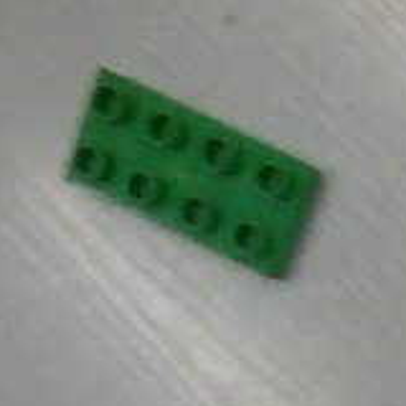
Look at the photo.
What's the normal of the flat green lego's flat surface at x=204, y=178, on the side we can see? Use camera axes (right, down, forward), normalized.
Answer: (-0.36, -0.18, -0.92)
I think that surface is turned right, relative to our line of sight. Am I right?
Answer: no
